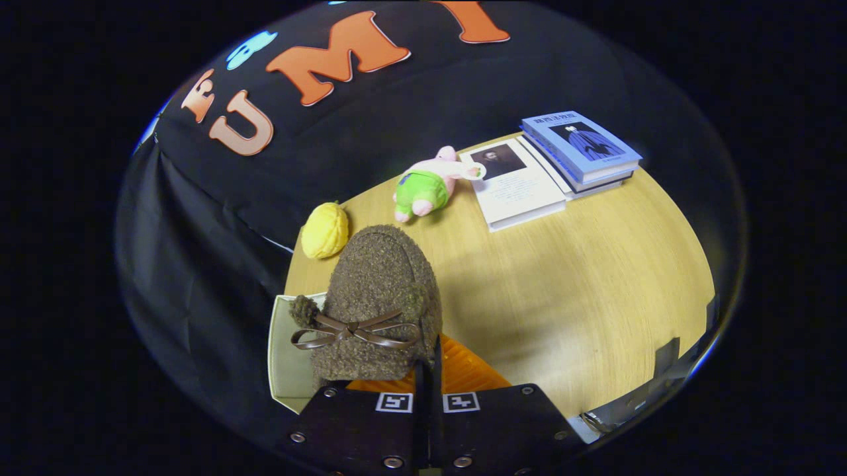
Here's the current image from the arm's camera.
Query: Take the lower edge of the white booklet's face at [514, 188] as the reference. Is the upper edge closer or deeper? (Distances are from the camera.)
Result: Deeper
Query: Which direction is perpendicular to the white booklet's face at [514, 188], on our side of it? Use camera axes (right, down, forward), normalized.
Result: [-0.44, -0.50, -0.74]
